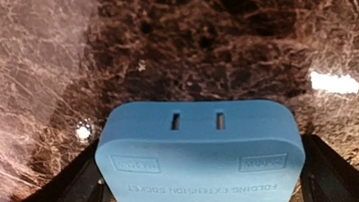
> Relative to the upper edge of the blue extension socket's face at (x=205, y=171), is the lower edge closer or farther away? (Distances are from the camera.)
Farther away
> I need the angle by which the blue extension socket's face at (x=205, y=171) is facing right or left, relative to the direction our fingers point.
1° left
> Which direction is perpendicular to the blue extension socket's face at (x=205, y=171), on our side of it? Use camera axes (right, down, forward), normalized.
[-0.08, 0.63, -0.77]
